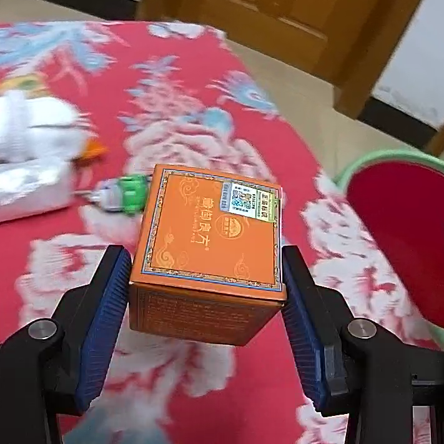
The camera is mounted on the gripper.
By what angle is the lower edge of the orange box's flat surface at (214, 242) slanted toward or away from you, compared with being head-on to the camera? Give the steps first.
Normal (right, down, forward): x=0.16, y=-0.49, z=-0.86
Result: 26 deg toward
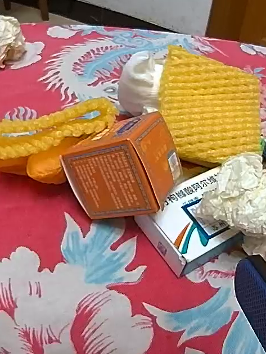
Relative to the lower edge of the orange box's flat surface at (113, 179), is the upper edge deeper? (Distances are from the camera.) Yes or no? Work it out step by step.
Normal (right, down, forward): x=-0.41, y=0.48, z=-0.78
Result: no
